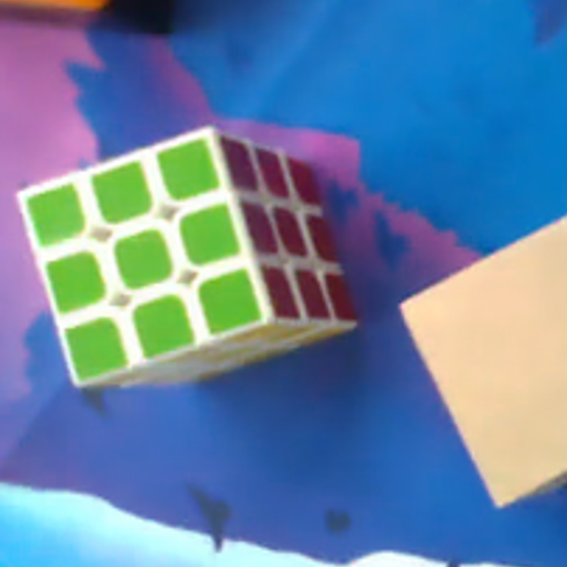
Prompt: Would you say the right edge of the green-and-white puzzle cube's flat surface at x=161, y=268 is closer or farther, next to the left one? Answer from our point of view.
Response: Closer

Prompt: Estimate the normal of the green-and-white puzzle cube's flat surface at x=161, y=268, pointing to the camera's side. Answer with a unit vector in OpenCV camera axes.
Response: (-0.41, -0.04, -0.91)

